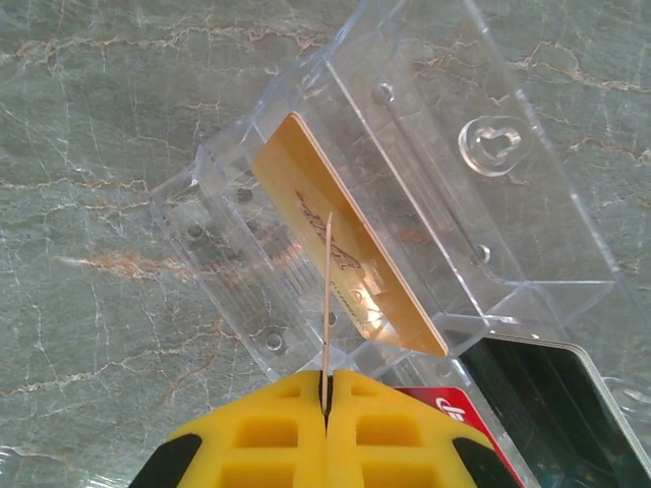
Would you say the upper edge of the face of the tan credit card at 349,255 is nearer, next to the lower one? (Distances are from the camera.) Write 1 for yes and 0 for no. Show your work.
Normal (right, down, forward): (-0.68, 0.52, -0.52)
Result: 1
